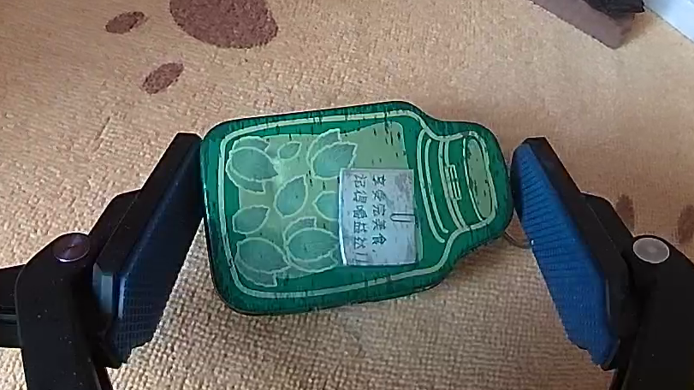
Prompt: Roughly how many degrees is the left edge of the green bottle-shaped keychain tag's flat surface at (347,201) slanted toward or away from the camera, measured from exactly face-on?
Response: Toward the camera by 4°.

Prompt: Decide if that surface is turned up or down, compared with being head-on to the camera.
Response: Up.

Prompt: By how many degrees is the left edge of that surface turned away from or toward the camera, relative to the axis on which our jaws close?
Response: Toward the camera by 5°.

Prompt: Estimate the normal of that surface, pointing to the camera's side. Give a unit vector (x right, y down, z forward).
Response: x=0.07, y=-0.19, z=-0.98

